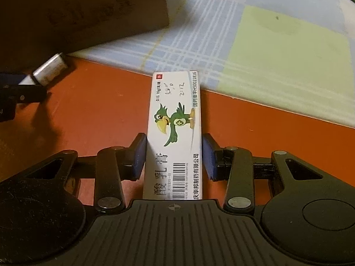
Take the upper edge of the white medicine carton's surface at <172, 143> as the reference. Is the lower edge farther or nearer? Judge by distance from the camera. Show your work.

Normal (right, down, forward): [-0.08, -0.32, -0.94]
Result: Nearer.

